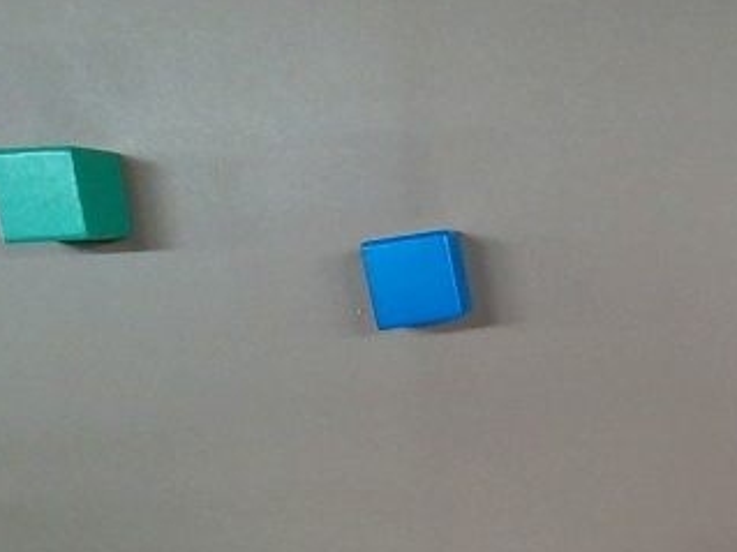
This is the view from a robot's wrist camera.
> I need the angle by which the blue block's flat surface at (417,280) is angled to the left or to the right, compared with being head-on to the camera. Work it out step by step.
Normal (right, down, forward): (-0.24, 0.01, -0.97)
Result: left by 11°
